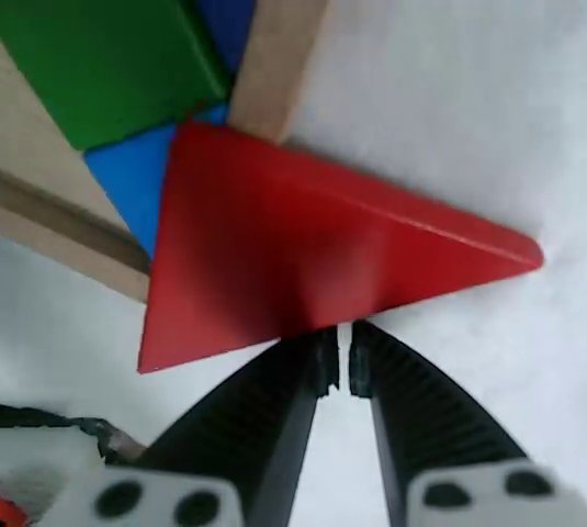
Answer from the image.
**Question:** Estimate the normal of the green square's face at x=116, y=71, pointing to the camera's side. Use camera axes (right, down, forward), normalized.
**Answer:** [-0.25, 0.60, -0.76]

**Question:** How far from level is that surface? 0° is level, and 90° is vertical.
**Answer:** 2°.

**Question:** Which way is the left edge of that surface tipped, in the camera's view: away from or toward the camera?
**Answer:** Away.

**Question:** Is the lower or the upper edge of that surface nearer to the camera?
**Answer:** Upper.

